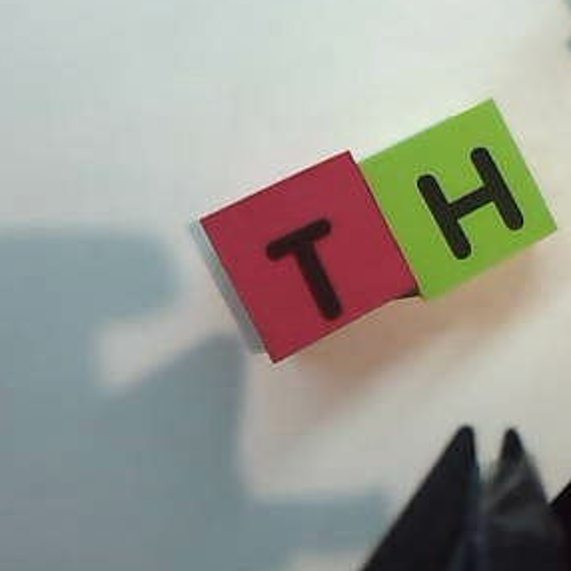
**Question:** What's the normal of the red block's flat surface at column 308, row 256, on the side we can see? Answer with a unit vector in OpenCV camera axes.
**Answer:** (-0.09, 0.01, -1.00)

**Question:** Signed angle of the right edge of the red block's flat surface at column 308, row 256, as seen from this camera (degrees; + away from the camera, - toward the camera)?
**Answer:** -4

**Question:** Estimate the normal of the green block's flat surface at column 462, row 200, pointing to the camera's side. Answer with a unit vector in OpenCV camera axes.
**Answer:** (-0.08, 0.04, -1.00)

